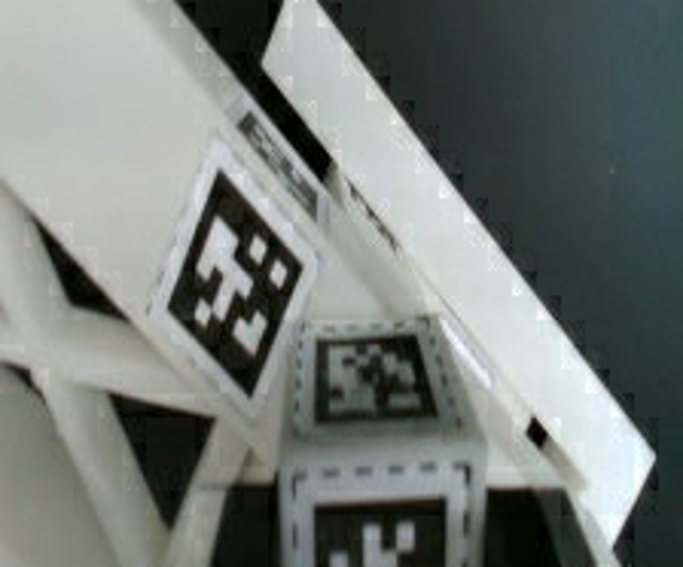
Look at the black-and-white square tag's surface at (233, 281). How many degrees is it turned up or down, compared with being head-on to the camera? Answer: 16° down
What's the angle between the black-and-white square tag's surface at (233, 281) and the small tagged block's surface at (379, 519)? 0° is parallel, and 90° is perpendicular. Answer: 2°
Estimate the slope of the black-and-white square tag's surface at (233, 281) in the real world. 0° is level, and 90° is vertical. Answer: 0°
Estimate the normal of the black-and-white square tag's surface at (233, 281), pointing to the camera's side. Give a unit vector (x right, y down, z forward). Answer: x=0.03, y=0.28, z=-0.96
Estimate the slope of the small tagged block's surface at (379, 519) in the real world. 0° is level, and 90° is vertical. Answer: 2°
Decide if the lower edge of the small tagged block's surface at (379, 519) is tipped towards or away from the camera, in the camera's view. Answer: away
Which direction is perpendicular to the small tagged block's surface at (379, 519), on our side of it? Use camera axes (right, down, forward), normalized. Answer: x=0.06, y=0.29, z=-0.95
